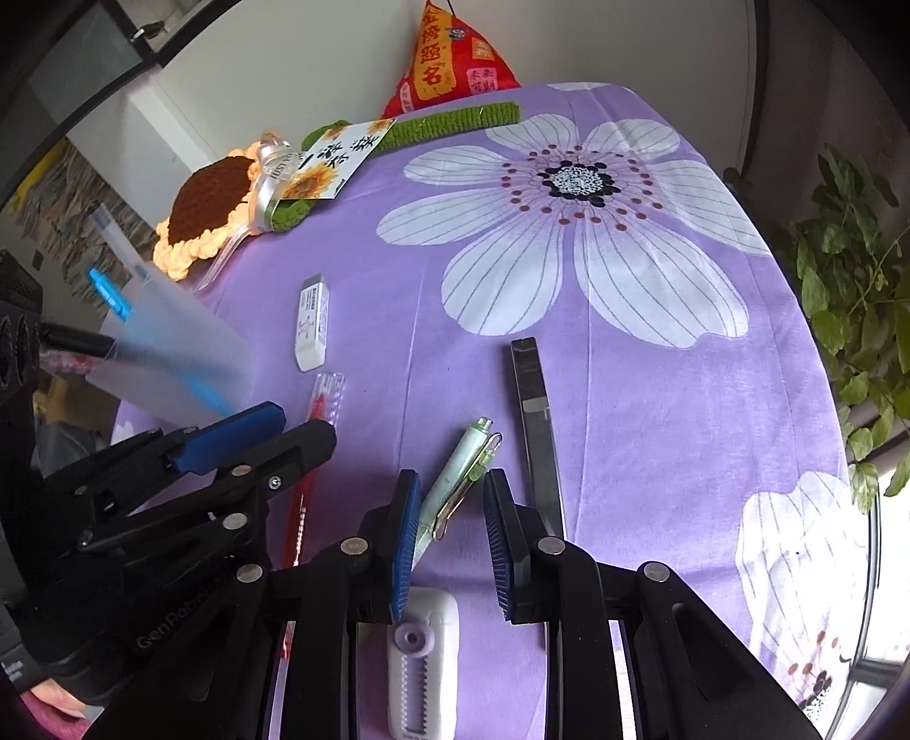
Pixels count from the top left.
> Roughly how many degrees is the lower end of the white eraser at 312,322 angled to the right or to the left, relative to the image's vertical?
4° left.
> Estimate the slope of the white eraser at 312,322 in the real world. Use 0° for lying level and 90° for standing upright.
3°.
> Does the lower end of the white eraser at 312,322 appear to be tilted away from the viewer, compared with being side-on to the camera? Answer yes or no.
No.
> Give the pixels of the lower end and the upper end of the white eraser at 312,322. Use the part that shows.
309,371 and 316,274
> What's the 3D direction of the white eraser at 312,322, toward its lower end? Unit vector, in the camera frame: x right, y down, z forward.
[0.16, 0.88, -0.45]
